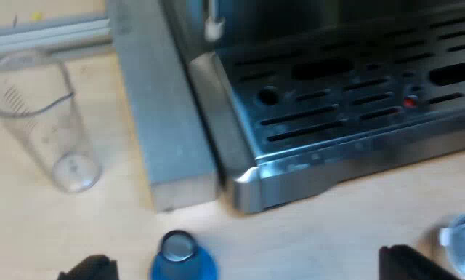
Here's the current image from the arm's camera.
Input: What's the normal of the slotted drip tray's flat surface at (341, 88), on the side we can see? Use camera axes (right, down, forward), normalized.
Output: x=0.06, y=-0.57, z=-0.82
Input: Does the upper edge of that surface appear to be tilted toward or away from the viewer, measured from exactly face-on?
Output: away from the viewer
